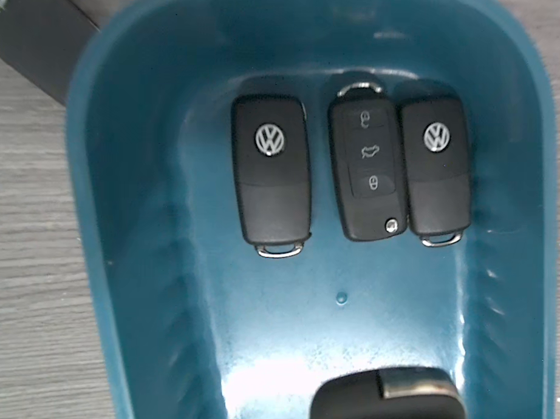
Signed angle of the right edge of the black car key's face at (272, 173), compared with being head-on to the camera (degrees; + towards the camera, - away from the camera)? 5
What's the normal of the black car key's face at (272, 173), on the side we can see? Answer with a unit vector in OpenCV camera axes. x=-0.07, y=0.14, z=-0.99
